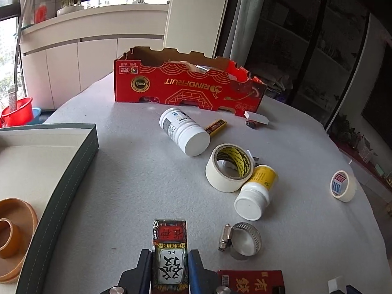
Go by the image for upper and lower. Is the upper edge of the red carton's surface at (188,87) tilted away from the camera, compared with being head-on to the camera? no
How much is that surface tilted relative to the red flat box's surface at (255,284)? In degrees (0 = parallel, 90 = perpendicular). 89 degrees
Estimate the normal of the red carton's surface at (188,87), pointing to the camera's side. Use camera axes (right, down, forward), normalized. [0.12, 0.62, -0.78]
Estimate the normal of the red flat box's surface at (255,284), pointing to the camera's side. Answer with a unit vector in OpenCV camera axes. [0.22, -0.79, -0.57]
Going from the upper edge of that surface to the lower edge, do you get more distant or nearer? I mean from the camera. nearer
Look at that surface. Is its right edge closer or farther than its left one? farther
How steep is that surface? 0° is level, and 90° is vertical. 0 degrees
